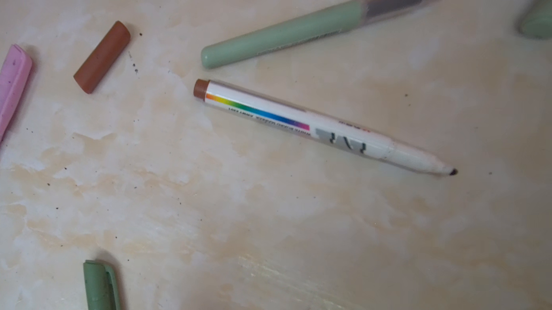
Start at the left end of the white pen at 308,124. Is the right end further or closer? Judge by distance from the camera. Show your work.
Ends: right 456,173; left 194,86
Axis, left to right (right, down, forward): [0.93, 0.36, 0.08]
Result: further
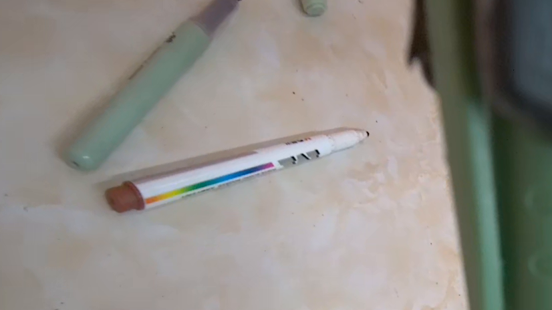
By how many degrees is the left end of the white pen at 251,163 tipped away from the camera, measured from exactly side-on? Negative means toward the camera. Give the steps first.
Ends: left 109,204; right 367,130
Axis, right to left (right, down, forward): [-0.77, 0.27, -0.58]
Result: -35
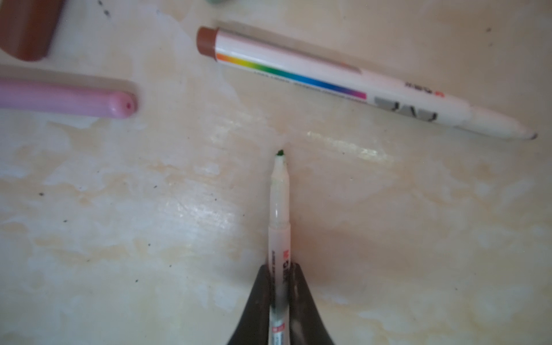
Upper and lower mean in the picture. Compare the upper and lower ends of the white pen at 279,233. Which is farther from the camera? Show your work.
Ends: upper 279,150; lower 279,344
Axis, lower to upper (right, down, forward): [0.00, -0.99, -0.12]
Result: lower
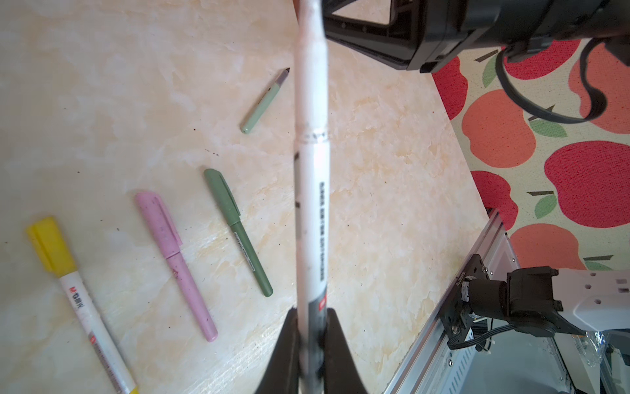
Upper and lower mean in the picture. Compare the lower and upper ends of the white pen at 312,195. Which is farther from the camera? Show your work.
Ends: upper 310,0; lower 313,393
Axis, lower to upper (right, down, forward): [0.00, -0.95, -0.32]
Result: lower
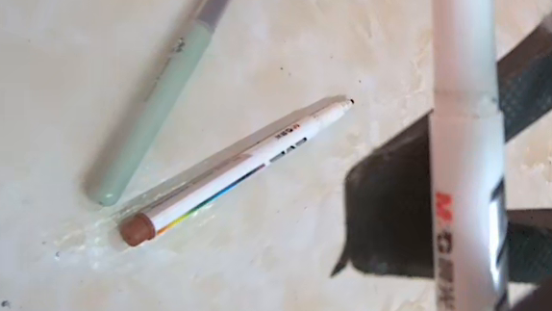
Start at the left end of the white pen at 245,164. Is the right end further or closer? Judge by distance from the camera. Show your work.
Ends: right 353,98; left 123,238
Axis, left to right (right, down, forward): [0.68, -0.41, 0.61]
Result: further
